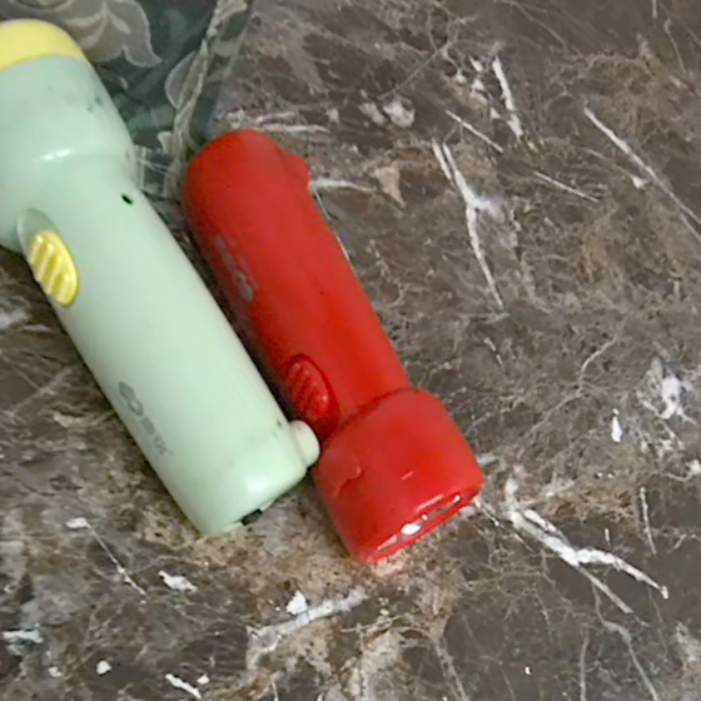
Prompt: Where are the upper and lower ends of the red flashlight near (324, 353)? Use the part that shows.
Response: (209, 143) and (424, 536)

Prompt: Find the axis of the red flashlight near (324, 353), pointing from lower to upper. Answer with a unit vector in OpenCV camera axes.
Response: [-0.48, -0.80, 0.36]

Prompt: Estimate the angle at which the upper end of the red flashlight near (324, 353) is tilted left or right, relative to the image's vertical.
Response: left by 29°

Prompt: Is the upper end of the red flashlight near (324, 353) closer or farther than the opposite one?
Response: farther

